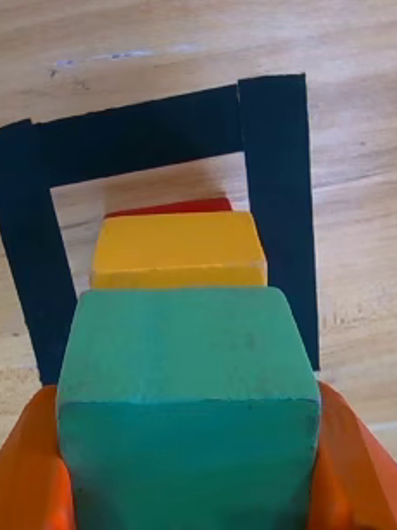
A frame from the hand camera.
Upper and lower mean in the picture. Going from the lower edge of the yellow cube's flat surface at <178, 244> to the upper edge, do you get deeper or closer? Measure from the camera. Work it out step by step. Normal (right, down, forward): x=-0.04, y=-0.92, z=-0.38
Result: deeper
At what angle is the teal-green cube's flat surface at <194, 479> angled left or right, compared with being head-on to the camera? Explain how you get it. Normal (right, down, forward): x=0.05, y=0.30, z=-0.95
Result: right by 3 deg
